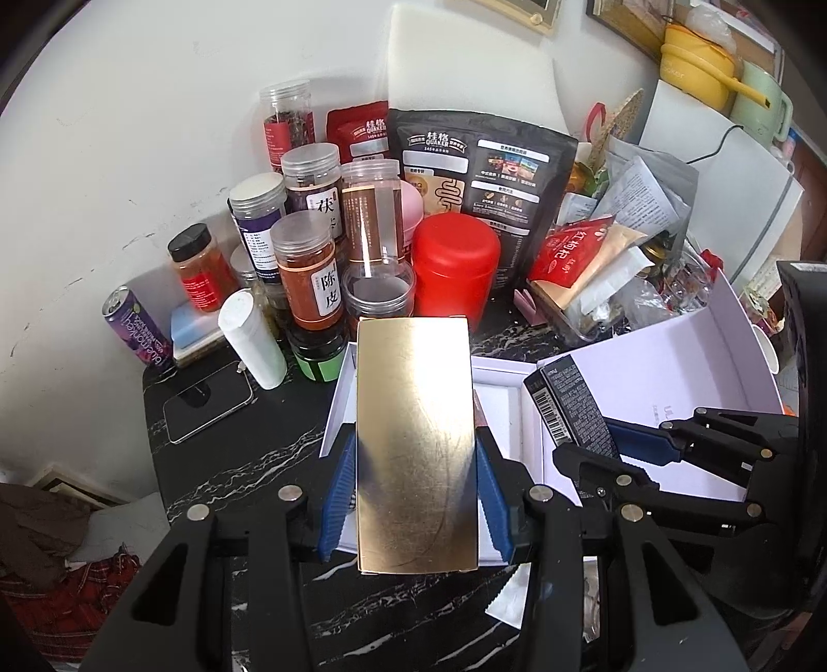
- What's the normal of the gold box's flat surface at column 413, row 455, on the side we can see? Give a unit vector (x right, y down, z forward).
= [0.01, -0.33, -0.94]
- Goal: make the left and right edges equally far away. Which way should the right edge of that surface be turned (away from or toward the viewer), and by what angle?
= Turn it 1° toward the viewer.
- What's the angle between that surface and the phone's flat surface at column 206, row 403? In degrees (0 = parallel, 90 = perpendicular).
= 17°.
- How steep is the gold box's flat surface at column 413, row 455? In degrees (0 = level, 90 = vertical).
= 17°.
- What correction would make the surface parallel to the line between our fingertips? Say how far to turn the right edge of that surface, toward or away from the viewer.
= 0°.
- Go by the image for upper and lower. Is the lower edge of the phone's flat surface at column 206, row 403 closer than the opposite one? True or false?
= True.
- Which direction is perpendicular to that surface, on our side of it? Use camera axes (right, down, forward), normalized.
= [0.04, -0.59, -0.80]
